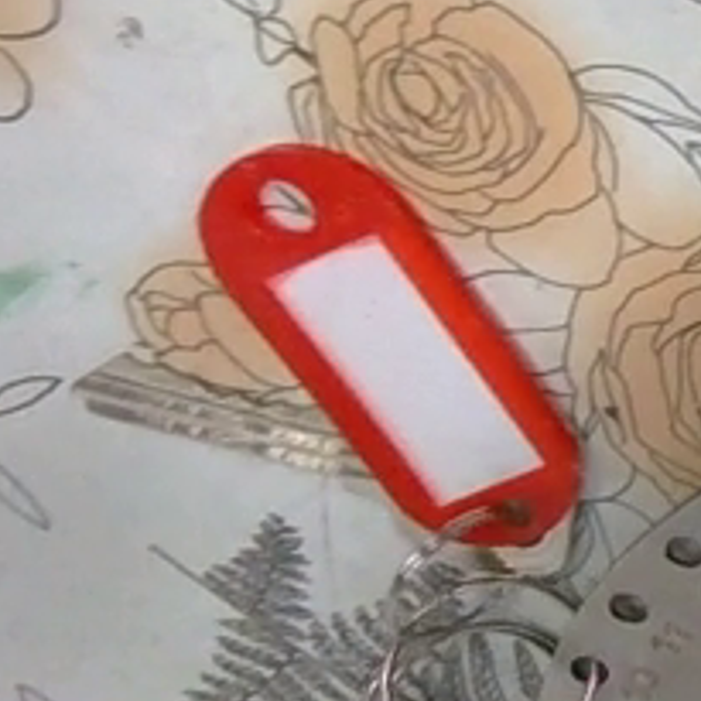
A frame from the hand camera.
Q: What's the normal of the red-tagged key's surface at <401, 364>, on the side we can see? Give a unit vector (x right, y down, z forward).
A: (-0.41, 0.50, -0.76)
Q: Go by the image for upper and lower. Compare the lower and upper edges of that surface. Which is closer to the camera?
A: the upper edge
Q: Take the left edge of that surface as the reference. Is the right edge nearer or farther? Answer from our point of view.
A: nearer
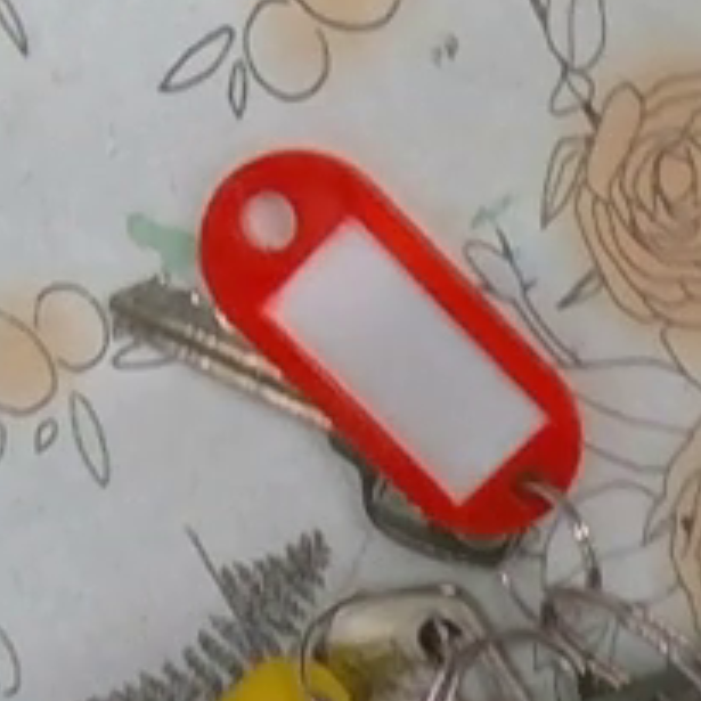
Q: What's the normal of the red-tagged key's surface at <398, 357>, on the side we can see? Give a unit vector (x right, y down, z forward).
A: (-0.28, 0.20, -0.94)
